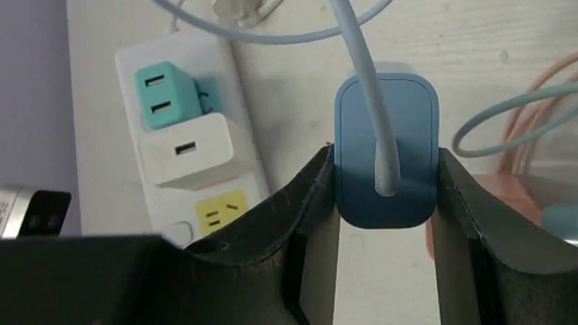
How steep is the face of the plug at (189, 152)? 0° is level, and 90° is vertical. 39°
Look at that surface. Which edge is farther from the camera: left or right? The left edge
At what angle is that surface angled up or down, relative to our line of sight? Down by 2°
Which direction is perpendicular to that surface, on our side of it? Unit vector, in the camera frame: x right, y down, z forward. [-0.24, 0.06, -0.97]
